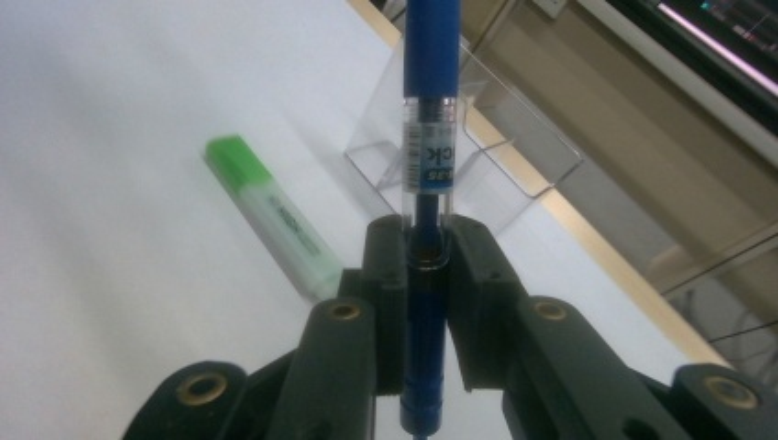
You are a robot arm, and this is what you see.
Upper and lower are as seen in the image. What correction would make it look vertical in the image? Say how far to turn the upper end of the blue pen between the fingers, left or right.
turn it 2 degrees left
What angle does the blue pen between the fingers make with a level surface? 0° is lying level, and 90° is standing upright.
48 degrees
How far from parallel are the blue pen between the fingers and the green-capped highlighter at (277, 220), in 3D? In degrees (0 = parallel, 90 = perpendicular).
49 degrees
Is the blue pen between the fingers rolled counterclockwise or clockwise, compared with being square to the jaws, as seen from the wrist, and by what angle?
0 degrees
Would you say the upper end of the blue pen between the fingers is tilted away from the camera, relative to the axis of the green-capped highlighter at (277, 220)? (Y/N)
N
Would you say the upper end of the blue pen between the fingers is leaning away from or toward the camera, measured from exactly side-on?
toward
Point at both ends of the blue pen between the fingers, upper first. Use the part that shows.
(434, 0) and (422, 437)
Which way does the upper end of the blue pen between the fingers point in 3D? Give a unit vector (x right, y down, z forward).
x=0.00, y=-0.97, z=-0.24
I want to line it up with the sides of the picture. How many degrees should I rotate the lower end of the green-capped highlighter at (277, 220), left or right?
turn it 37 degrees left
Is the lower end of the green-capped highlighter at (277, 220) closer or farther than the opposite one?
closer
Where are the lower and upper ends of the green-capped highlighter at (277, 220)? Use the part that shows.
(334, 295) and (215, 139)
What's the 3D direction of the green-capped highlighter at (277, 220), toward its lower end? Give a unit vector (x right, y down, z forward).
x=0.63, y=0.74, z=-0.25
